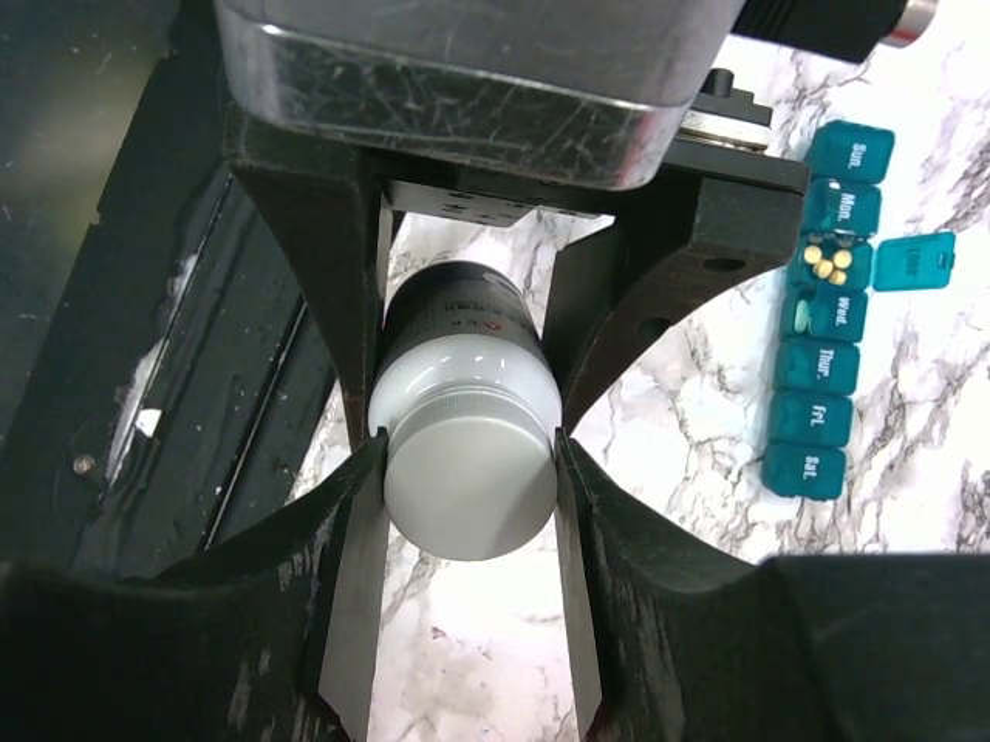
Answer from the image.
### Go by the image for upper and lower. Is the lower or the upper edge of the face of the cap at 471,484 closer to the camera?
Upper

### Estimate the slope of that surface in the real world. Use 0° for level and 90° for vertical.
20°

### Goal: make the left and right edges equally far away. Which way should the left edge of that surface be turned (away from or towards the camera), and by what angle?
Turn it away from the camera by 2°

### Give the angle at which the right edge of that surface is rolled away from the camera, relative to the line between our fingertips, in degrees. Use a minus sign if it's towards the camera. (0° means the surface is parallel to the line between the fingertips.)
4

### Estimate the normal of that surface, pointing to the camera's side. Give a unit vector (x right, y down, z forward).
x=0.06, y=0.36, z=-0.93

